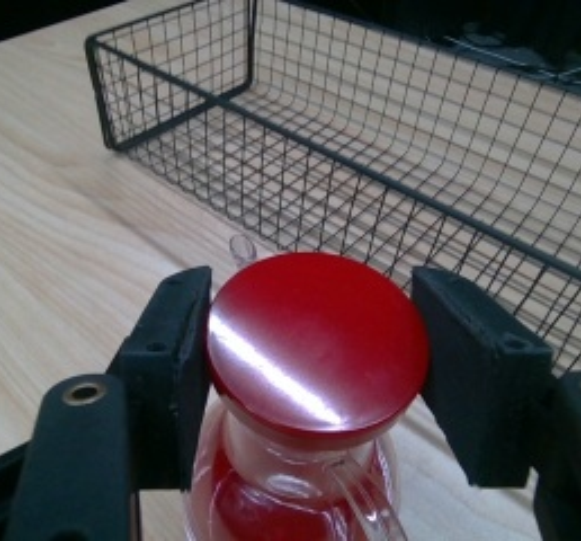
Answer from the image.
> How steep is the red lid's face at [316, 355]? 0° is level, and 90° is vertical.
2°
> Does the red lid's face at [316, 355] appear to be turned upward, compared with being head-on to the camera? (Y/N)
Y
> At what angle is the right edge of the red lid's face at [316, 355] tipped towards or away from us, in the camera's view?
8° away
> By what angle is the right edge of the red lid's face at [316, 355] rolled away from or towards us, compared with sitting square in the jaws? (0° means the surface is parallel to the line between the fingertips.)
2° away
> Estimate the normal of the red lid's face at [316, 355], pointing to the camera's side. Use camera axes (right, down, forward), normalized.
[0.08, -0.65, -0.76]
